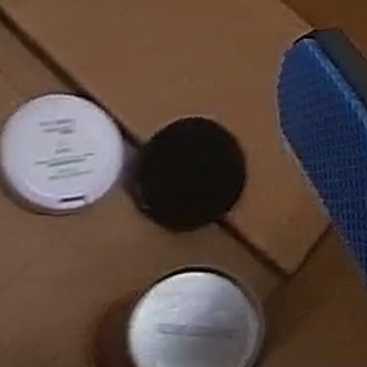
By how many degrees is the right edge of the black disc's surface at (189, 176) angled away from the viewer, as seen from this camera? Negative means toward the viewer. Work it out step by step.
Normal (right, down, forward): x=0.31, y=-0.13, z=-0.94
Result: 19

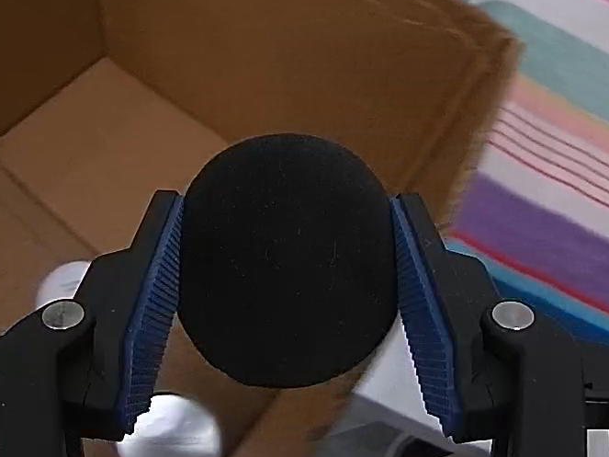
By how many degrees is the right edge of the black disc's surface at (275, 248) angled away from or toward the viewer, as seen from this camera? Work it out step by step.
Normal (right, down, forward): x=0.10, y=-0.18, z=-0.98
Result: 3 deg away

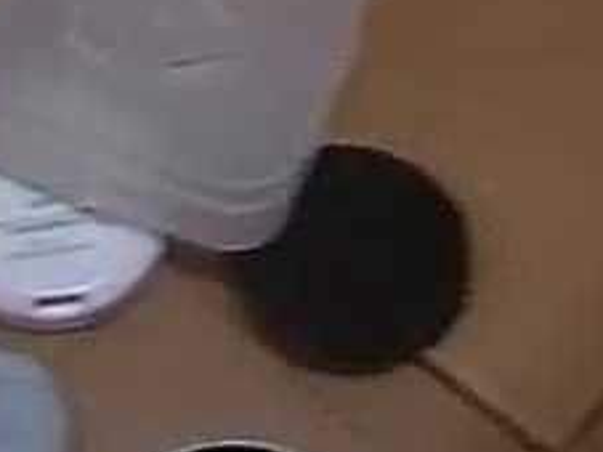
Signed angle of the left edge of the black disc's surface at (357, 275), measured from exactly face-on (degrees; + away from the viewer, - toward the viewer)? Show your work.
Normal (right, down, forward): x=0.04, y=-0.16, z=-0.99
Result: -4

